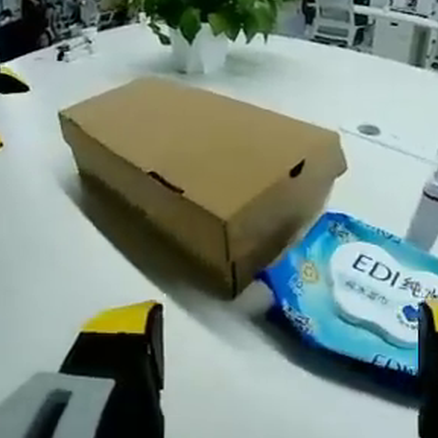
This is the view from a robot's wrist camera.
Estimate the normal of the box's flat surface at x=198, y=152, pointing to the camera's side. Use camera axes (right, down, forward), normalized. [-0.09, -0.72, -0.68]
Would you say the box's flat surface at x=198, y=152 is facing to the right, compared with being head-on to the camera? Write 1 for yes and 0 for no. 0
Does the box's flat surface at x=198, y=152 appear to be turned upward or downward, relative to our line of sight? Up.
